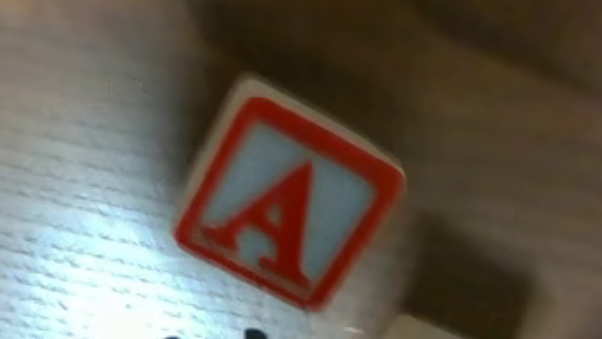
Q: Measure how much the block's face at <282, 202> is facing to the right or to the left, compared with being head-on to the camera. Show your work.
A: Normal (right, down, forward): (0.15, 0.18, -0.97)
Result: right by 7°
